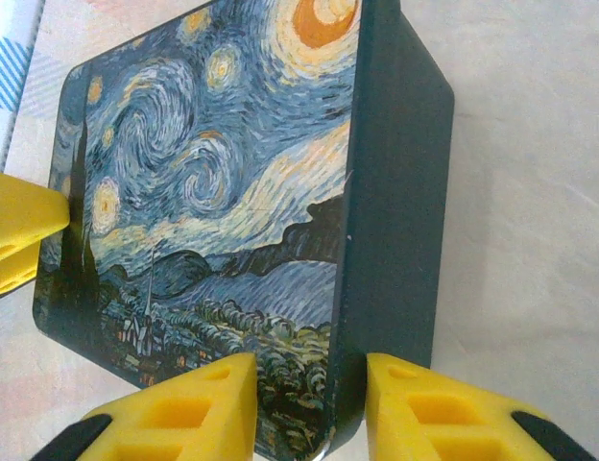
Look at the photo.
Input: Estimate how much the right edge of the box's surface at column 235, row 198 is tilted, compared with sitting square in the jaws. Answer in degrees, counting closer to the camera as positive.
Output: 36
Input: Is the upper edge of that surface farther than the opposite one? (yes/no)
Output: yes
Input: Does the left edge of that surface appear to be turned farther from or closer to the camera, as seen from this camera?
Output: farther
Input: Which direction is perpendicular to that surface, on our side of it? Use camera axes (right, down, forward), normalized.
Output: x=-0.60, y=-0.09, z=-0.79
